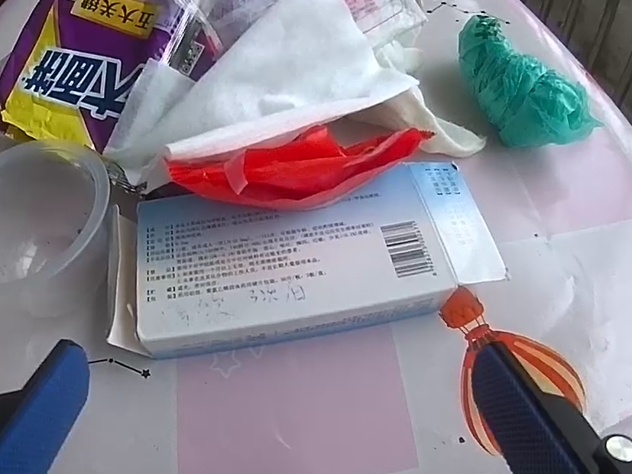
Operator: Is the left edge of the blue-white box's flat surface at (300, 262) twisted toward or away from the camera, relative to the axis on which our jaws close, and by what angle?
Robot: 2° away from the camera
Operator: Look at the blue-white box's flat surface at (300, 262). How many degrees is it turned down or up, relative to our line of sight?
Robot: 29° up
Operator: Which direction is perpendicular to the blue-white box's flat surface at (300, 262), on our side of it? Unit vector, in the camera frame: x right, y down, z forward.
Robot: x=0.06, y=-0.53, z=-0.84
